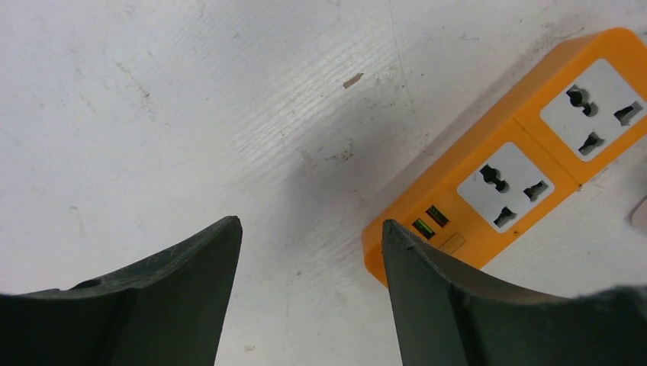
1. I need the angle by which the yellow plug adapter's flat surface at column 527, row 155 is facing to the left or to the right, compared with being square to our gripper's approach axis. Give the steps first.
Normal (right, down, forward): (-0.10, 0.23, -0.97)
Fingers: (0.01, -0.77, 0.64)
Result: to the left by 7°
